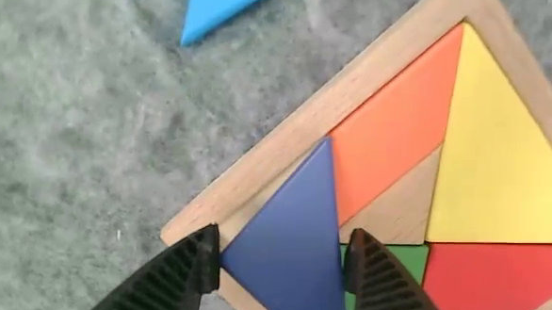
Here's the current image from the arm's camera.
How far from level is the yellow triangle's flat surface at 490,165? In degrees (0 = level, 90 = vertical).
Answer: 1 degree
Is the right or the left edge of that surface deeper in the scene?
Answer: right
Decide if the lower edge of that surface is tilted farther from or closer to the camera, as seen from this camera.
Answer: farther
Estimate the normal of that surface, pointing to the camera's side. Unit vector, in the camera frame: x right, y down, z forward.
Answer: [0.13, 0.25, -0.96]
